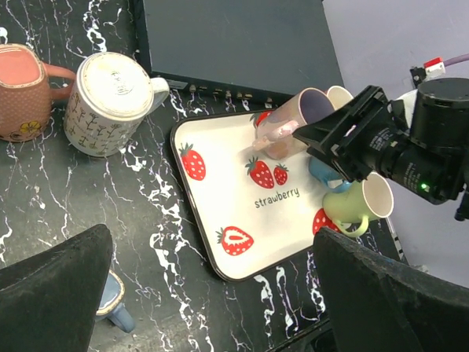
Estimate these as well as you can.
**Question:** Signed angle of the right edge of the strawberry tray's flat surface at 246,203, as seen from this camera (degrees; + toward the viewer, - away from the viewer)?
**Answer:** -36

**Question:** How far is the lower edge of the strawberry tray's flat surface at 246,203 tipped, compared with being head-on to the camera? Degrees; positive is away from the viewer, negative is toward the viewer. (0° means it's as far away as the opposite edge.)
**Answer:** -17

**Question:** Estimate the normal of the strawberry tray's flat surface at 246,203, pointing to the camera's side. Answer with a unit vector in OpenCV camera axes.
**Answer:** [0.54, -0.31, -0.78]

